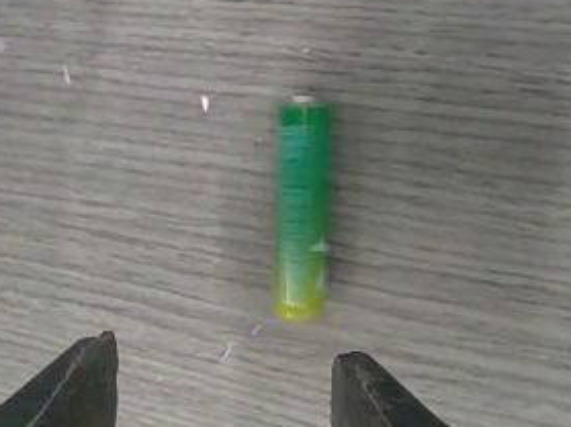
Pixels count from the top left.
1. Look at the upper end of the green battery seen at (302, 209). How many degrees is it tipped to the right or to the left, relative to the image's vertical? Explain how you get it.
Ends: upper (303, 96); lower (300, 320)
Result: 1 degree right
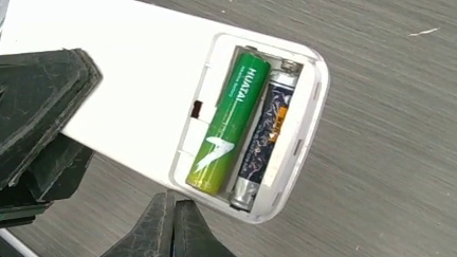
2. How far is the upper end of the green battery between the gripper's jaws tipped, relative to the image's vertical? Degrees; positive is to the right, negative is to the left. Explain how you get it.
Ends: upper (257, 52); lower (201, 191)
Result: 22
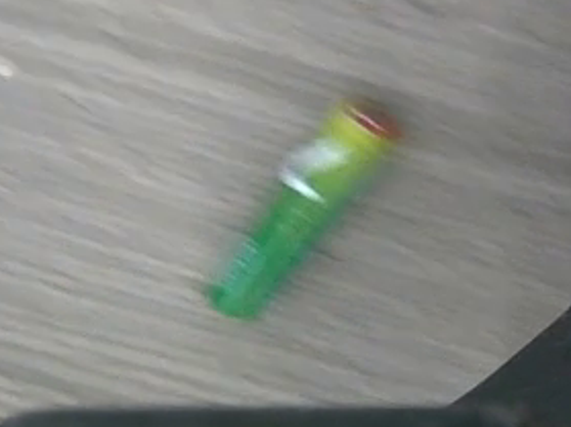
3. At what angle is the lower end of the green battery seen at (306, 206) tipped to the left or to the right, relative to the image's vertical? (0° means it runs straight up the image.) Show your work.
Ends: lower (221, 313); upper (386, 107)
Result: 39 degrees left
